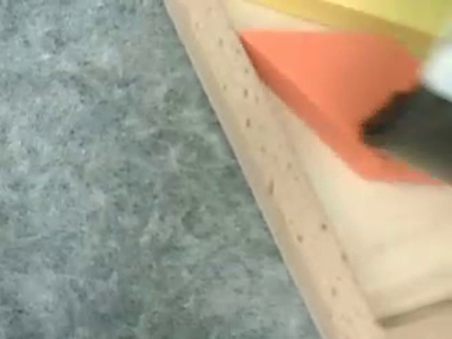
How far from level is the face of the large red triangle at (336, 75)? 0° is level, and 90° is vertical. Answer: 4°
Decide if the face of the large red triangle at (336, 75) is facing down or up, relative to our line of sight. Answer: Up
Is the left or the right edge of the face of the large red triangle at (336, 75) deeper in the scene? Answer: The right edge
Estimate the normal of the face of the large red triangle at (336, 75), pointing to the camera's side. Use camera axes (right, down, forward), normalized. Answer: (0.26, -0.46, -0.85)
